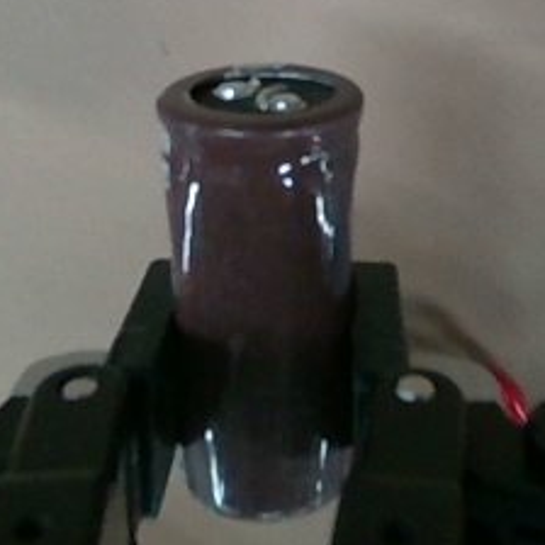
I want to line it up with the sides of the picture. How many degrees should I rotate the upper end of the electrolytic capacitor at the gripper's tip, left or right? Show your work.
Ends: upper (250, 68); lower (267, 517)
Result: Turn it right by 2 degrees
